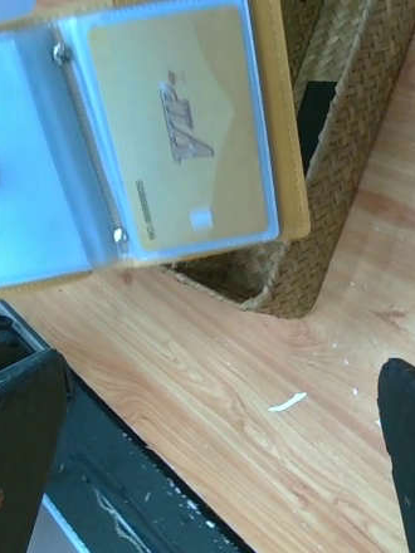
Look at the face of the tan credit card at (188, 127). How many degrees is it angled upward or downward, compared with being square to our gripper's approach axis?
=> 21° up
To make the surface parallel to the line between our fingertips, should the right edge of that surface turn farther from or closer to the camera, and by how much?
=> turn it 5° closer to the camera
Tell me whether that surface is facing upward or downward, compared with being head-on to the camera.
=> down
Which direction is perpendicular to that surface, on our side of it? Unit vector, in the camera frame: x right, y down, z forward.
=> (0.01, 0.46, -0.89)
